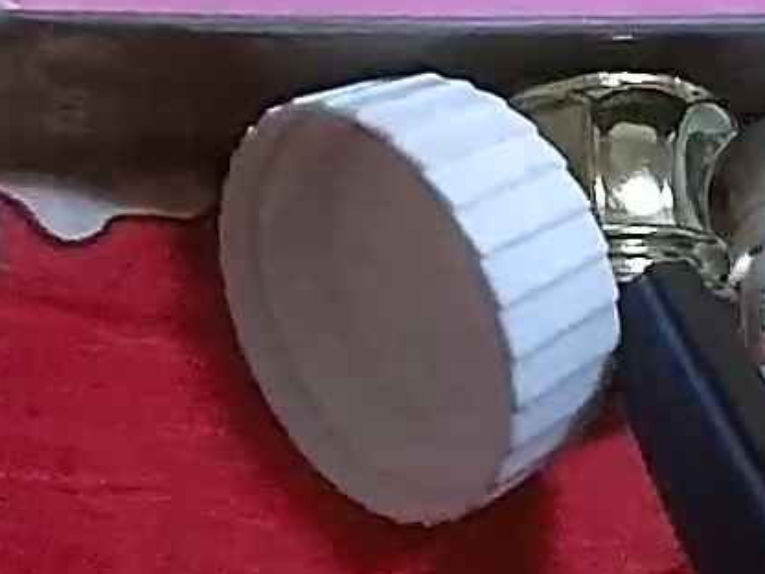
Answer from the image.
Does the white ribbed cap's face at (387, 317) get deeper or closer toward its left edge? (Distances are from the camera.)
deeper
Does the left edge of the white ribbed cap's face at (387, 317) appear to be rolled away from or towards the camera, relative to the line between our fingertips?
away
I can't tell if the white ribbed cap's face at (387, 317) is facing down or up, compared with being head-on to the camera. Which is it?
down
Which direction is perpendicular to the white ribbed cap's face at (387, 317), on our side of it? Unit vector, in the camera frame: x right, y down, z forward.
(-0.66, 0.31, -0.68)
